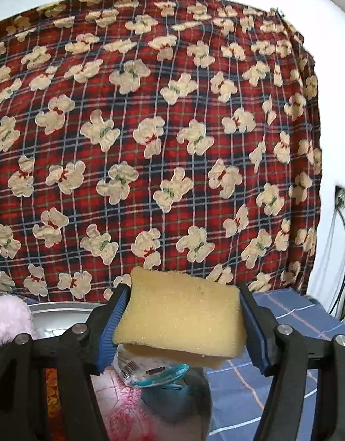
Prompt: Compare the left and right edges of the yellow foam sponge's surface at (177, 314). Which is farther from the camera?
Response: Right.

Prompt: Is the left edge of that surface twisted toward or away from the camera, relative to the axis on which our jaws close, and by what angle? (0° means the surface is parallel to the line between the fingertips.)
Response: Toward by 10°.

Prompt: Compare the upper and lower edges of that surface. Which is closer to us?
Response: Lower.

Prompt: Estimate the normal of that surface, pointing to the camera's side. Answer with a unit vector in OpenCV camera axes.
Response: x=0.15, y=-0.80, z=-0.58

